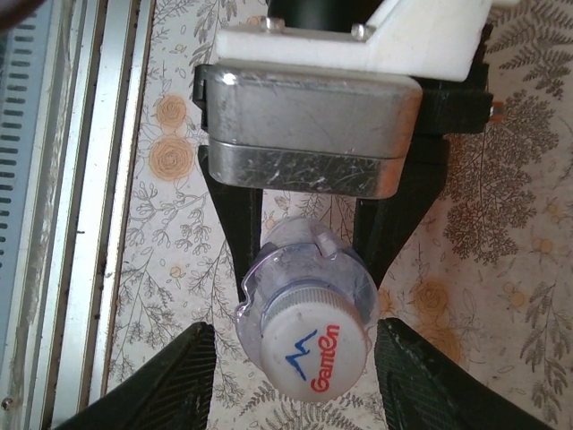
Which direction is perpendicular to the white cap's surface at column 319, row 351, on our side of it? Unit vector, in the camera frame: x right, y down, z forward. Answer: (0.04, 0.13, -0.99)
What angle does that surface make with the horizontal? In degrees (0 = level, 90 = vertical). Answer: 12°.
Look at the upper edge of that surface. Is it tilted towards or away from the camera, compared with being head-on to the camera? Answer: Towards.
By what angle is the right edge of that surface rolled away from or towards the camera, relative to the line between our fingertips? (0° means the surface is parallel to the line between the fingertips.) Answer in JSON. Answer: {"direction": "away", "degrees": 3}
